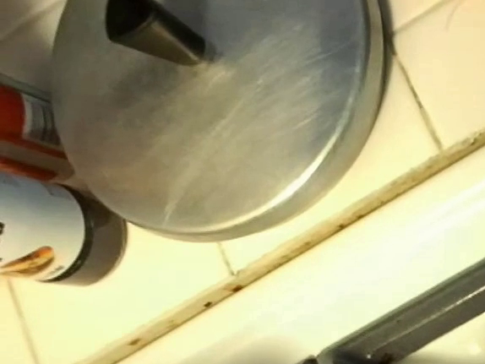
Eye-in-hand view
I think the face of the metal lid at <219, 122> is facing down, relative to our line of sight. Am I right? no
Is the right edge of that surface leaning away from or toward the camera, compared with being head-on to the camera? toward
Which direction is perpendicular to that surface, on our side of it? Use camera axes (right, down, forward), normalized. (-0.60, -0.19, -0.78)
